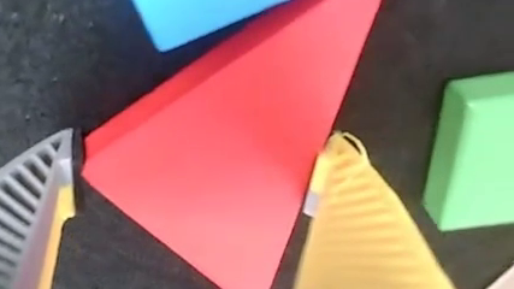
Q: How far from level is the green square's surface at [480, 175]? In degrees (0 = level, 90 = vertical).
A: 2 degrees
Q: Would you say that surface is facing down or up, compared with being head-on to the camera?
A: down
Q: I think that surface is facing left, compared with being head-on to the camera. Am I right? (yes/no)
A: no
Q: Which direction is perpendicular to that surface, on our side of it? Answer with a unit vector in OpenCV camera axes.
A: [0.17, 0.66, -0.73]
